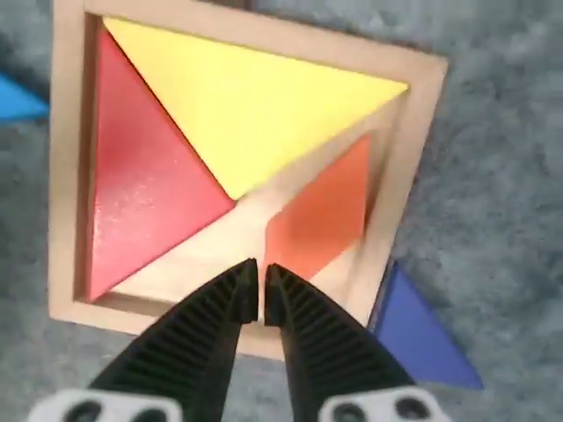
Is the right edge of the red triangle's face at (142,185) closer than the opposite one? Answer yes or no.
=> yes
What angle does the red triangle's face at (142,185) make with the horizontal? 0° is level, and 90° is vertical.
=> 3 degrees
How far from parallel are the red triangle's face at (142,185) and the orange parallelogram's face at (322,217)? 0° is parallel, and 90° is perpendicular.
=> 2 degrees
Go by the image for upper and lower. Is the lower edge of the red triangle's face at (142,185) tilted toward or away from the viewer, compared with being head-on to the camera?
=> away from the viewer
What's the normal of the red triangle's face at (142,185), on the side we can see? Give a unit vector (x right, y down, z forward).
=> (-0.09, 0.30, -0.95)
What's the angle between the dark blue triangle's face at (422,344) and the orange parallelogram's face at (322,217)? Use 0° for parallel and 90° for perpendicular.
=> 4 degrees
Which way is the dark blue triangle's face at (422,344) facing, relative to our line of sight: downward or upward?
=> downward
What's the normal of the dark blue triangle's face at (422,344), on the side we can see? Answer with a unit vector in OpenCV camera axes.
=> (-0.06, 0.34, -0.94)
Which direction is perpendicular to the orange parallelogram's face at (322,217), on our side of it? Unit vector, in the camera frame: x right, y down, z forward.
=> (-0.12, 0.29, -0.95)
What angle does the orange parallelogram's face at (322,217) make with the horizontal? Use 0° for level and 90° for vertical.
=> 4 degrees
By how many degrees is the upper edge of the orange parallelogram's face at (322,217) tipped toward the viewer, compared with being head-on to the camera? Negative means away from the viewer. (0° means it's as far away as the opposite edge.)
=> 18
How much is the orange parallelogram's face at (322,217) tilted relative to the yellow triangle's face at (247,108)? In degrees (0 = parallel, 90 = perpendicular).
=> 5 degrees
